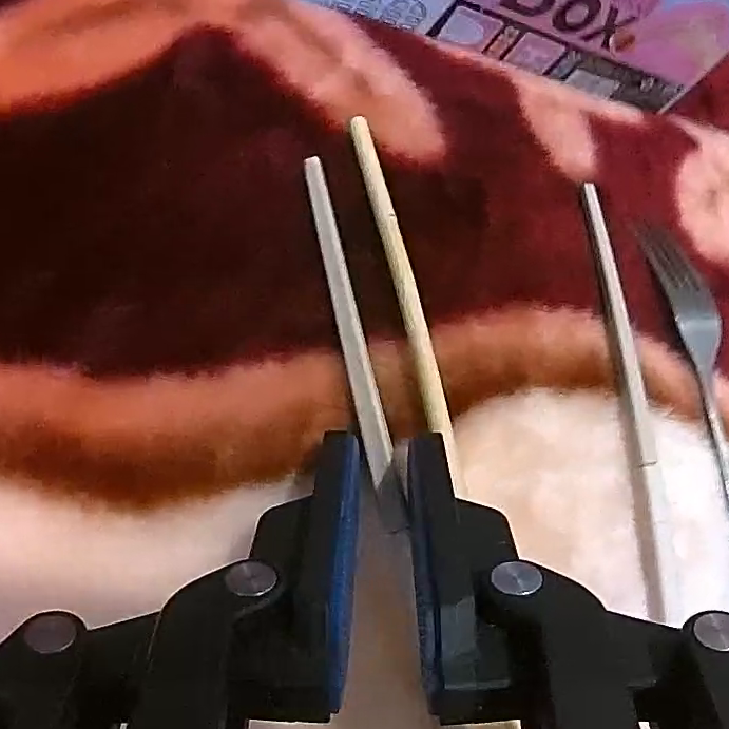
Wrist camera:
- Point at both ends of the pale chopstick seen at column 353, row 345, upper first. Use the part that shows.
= column 311, row 157 and column 397, row 532
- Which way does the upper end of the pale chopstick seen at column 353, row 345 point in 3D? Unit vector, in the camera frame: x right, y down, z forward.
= x=-0.22, y=-0.93, z=0.29
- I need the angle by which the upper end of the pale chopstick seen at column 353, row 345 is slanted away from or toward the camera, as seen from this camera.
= Away by 21 degrees
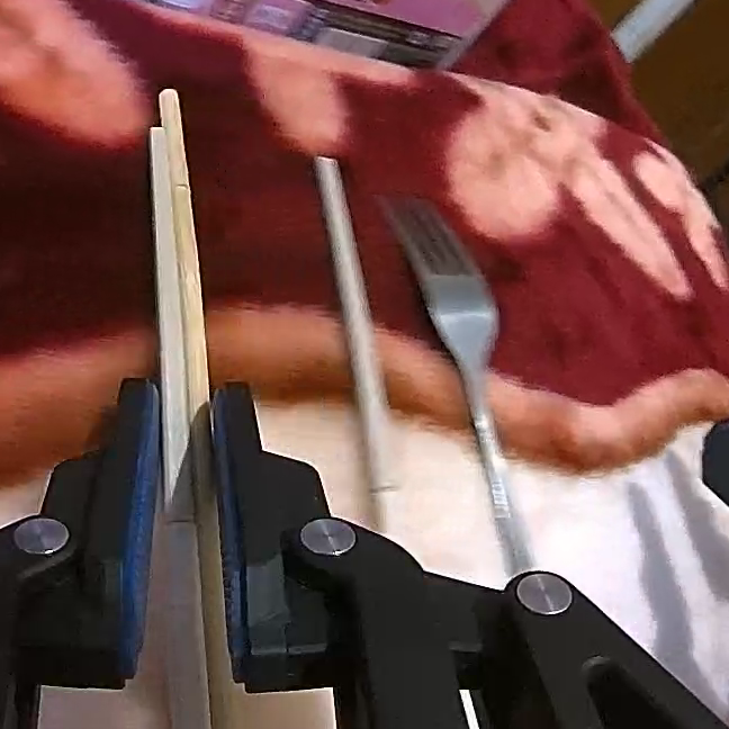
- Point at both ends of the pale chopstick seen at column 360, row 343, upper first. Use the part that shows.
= column 324, row 155 and column 389, row 530
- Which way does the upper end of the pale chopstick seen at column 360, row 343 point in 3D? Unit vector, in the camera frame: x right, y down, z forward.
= x=-0.17, y=-0.93, z=0.33
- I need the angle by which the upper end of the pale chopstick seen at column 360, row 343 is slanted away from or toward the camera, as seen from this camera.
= Away by 23 degrees
